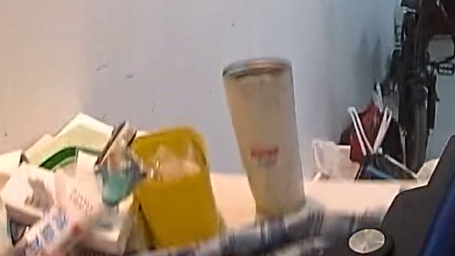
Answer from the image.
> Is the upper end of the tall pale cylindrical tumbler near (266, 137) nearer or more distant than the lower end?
nearer
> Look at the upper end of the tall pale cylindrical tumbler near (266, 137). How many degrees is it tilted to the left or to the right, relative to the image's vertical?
left by 10 degrees
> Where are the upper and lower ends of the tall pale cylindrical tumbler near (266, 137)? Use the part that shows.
(255, 59) and (283, 215)
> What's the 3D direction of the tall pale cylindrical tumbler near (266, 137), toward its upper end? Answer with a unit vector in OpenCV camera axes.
(-0.16, -0.92, -0.36)
